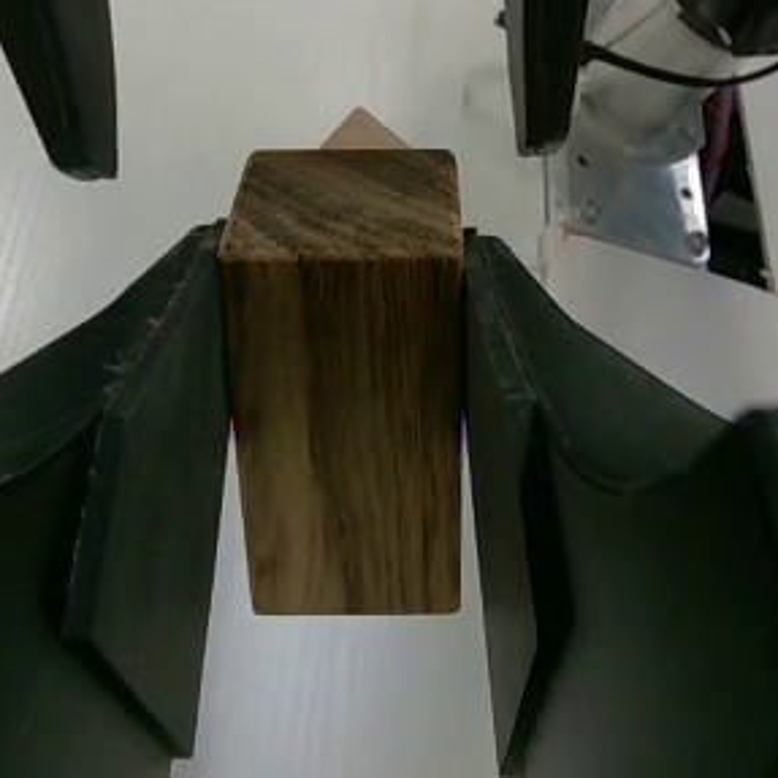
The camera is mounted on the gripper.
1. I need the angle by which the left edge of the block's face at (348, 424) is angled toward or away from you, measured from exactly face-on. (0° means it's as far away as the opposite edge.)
3 degrees away from me.
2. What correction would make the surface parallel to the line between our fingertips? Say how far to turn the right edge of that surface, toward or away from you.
Turn it 1 degree away from me.
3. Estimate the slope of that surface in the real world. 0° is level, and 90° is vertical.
61 degrees.
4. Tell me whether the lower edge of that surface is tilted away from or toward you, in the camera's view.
Away from me.
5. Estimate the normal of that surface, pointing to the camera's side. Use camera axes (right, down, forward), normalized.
[-0.01, 0.59, -0.81]
